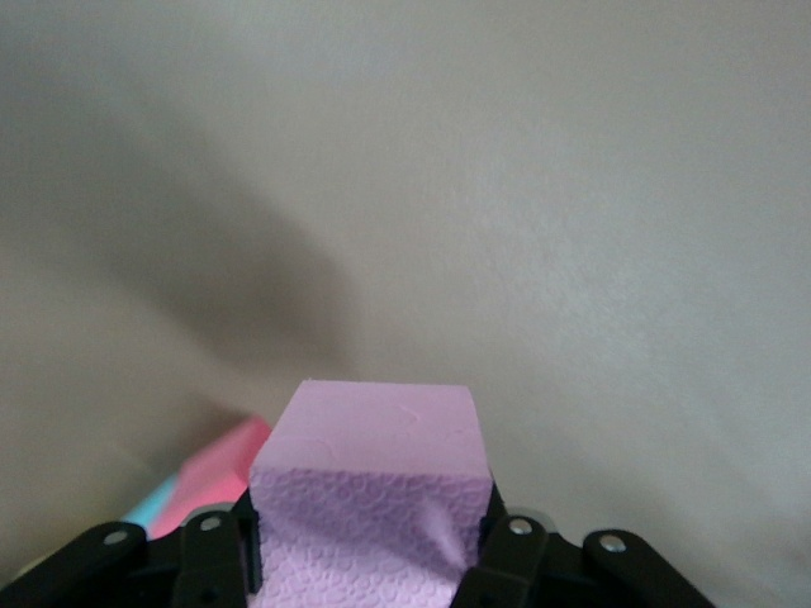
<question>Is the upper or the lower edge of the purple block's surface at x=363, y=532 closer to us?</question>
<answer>the upper edge</answer>
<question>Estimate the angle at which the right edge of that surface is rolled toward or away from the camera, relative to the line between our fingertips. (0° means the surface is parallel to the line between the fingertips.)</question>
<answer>toward the camera by 1°</answer>
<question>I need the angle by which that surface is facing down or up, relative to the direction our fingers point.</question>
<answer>down by 7°</answer>
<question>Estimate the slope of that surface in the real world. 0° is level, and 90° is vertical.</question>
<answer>7°</answer>
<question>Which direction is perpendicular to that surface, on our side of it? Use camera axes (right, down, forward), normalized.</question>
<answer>x=-0.02, y=0.20, z=-0.98</answer>
